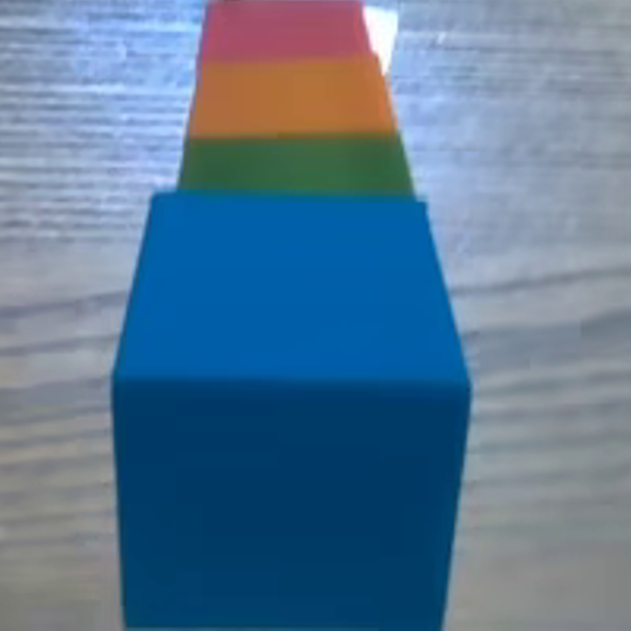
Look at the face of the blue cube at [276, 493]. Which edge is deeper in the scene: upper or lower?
lower
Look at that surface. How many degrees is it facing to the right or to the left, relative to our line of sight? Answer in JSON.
{"direction": "left", "degrees": 4}
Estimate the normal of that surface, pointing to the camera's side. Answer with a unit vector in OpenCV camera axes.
x=-0.01, y=0.51, z=-0.86
